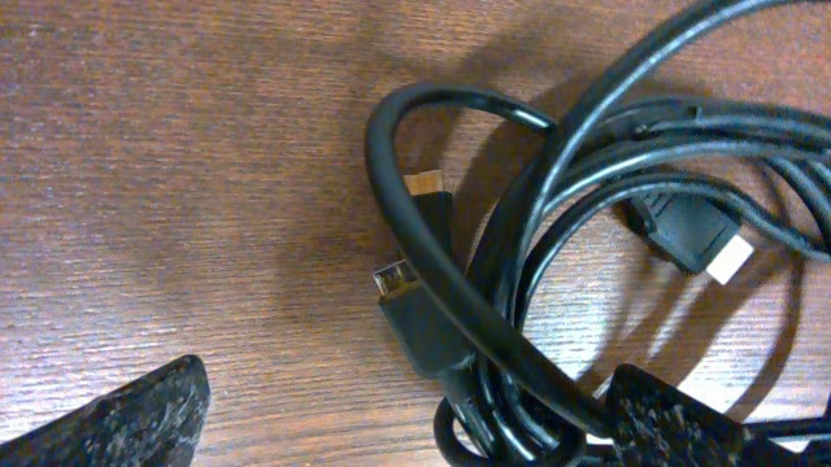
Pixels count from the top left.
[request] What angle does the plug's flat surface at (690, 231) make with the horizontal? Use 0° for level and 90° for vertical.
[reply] 3°
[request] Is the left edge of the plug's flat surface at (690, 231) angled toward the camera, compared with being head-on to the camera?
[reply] Yes
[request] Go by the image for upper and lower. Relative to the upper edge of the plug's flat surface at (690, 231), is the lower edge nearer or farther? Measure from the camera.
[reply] Farther
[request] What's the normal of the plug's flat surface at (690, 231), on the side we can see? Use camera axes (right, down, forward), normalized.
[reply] x=0.13, y=0.12, z=-0.98
